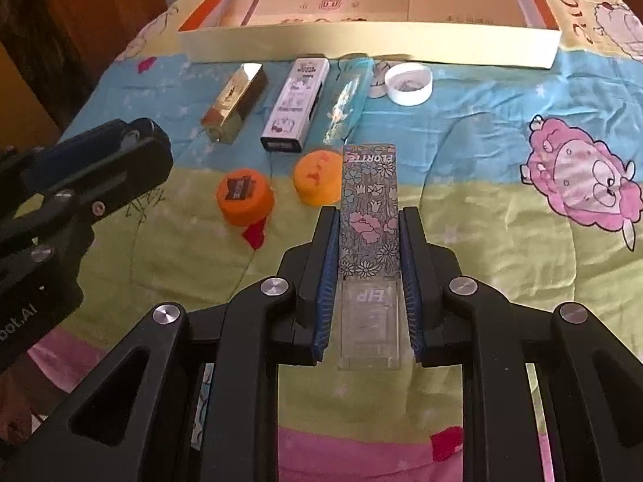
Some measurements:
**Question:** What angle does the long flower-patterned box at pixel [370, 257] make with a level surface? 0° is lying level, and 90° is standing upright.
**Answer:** 13 degrees

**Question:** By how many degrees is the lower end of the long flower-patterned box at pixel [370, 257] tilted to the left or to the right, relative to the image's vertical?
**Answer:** 0 degrees

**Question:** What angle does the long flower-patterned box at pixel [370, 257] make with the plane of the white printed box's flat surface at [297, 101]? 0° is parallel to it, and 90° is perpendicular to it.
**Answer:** 13 degrees

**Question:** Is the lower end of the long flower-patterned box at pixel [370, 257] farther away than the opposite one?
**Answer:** no

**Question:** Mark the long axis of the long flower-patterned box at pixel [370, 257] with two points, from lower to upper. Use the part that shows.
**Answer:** [369, 369] and [371, 144]

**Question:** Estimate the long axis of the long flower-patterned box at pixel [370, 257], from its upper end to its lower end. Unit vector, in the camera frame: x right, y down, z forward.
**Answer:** (-0.05, 0.98, -0.18)

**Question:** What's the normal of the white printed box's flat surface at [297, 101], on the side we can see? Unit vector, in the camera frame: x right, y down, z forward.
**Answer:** (-0.20, -0.41, -0.89)

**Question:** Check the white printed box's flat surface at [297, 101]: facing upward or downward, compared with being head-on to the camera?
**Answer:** up

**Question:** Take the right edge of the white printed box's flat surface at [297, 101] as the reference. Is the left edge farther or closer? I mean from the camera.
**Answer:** farther

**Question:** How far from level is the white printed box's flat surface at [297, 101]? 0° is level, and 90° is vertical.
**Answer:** 1 degree

